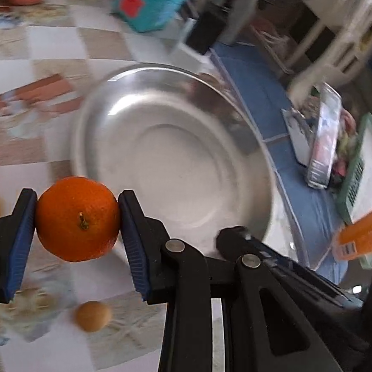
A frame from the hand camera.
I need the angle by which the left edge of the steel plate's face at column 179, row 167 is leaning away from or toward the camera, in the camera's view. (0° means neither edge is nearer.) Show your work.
Normal (right, down, forward): [0.56, -0.33, -0.76]
Result: 35° toward the camera
